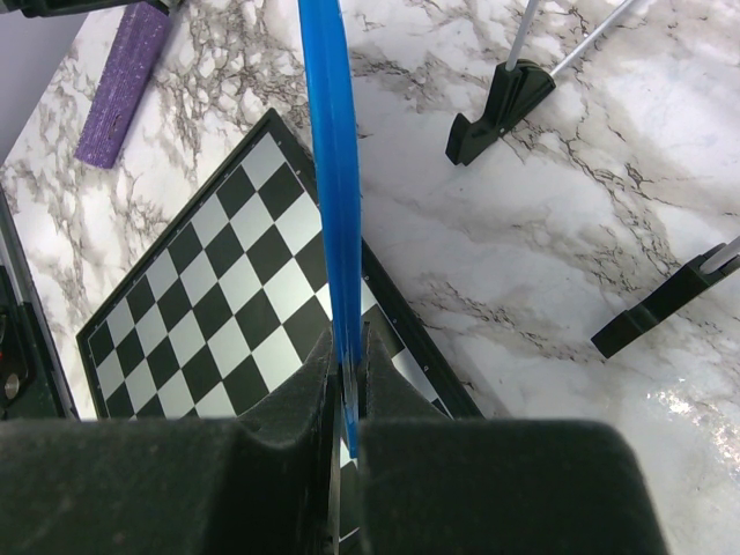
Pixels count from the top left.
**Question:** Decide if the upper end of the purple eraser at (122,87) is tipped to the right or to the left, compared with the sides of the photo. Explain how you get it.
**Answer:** Ends: upper (153,6); lower (93,165)
Result: to the right

